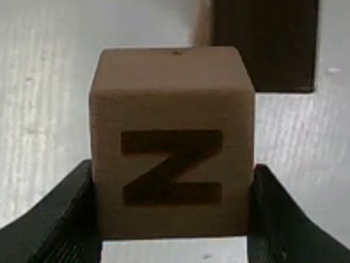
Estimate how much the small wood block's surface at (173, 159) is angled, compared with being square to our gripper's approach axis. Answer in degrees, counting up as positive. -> 32
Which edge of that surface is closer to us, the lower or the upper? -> upper
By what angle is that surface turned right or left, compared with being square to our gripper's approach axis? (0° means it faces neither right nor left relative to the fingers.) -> right by 2 deg
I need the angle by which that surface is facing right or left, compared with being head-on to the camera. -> left by 1 deg
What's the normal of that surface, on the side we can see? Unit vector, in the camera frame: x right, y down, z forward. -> (-0.02, 0.36, -0.93)
